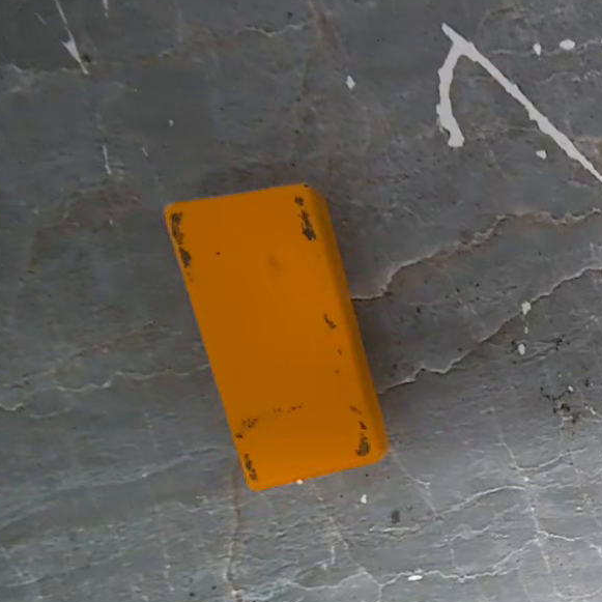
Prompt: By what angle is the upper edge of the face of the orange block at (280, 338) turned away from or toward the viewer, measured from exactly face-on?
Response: 0 degrees

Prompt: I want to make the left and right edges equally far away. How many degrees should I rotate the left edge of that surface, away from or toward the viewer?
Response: Turn it 17 degrees toward the viewer

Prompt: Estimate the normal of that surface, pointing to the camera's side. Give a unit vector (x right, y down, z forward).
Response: (-0.27, -0.04, -0.96)

